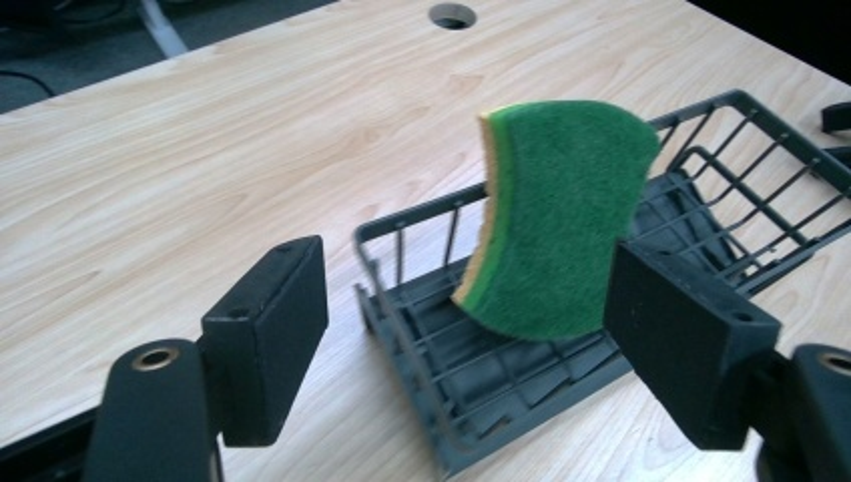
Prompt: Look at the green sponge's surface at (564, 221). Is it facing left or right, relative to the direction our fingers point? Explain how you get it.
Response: Normal (right, down, forward): [0.31, 0.28, -0.91]
Fingers: [0.00, -0.30, 0.95]
Result: right

